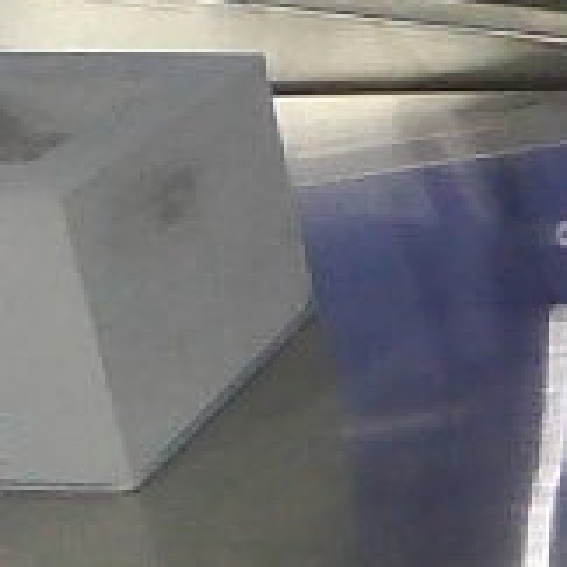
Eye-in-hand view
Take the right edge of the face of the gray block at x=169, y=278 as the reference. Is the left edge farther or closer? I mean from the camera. Closer.
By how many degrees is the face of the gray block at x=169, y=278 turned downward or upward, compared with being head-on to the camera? 0 degrees.
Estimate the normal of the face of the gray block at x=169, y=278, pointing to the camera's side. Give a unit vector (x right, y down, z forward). x=0.87, y=0.00, z=-0.49
